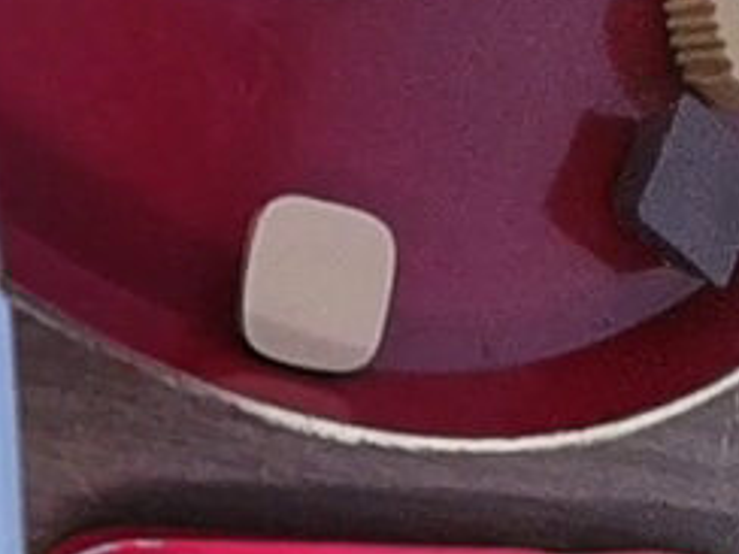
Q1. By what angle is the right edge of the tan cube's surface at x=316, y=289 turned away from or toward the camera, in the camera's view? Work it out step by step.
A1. Normal (right, down, forward): (0.45, 0.01, -0.89)
Result: 24 degrees away

